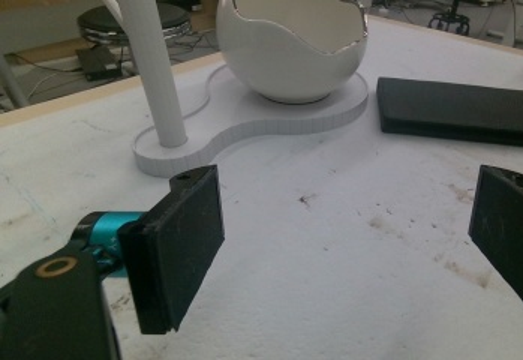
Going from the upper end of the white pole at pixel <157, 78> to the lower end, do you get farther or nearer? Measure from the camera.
farther

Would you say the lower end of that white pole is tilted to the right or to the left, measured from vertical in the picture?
right

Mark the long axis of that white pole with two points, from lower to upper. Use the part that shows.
<174, 146> and <137, 0>

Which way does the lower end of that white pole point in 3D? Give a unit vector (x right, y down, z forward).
(0.06, 0.79, 0.61)

